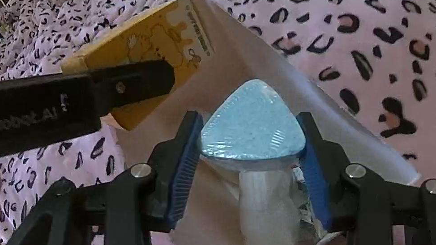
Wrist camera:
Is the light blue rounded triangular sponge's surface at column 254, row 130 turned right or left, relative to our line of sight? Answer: left
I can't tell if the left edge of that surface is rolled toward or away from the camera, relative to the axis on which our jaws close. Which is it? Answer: away
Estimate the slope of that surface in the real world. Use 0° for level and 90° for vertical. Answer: 8 degrees
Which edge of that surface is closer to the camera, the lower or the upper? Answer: lower
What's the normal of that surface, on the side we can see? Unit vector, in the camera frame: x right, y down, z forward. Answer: (-0.26, -0.50, -0.83)
